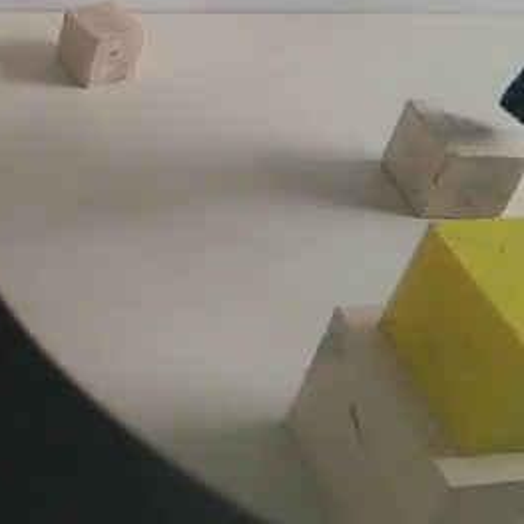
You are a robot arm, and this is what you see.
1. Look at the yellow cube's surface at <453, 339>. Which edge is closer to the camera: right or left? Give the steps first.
Normal (right, down, forward): [-0.89, 0.09, -0.44]
Result: Right.
